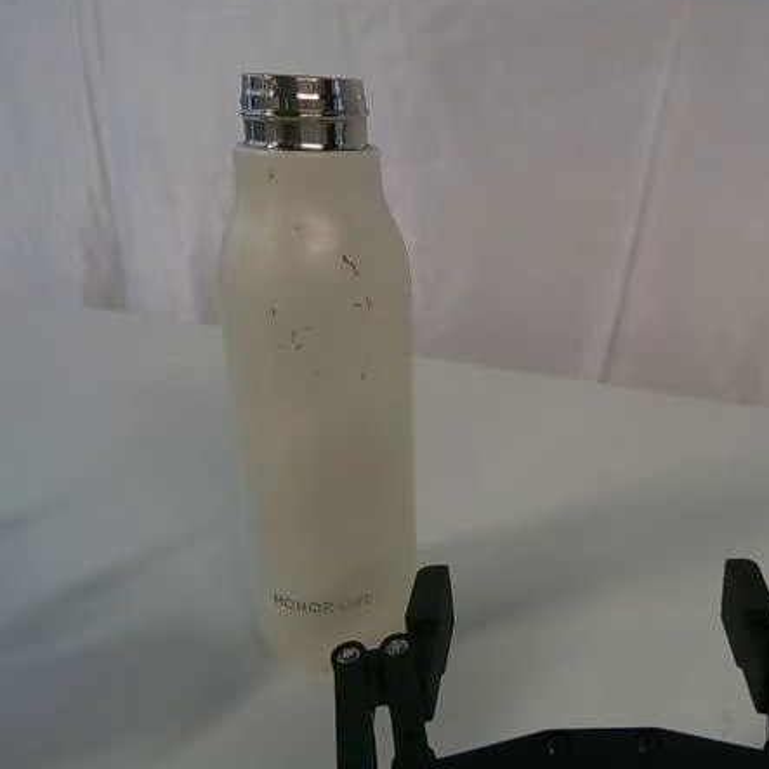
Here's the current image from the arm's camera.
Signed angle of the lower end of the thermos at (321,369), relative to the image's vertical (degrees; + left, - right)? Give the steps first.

Ends: lower (339,662); upper (305,74)
Result: -3

